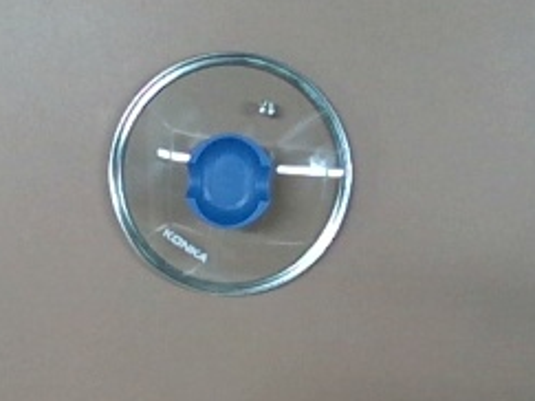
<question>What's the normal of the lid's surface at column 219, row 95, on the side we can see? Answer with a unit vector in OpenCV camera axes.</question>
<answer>x=0.04, y=0.08, z=-1.00</answer>
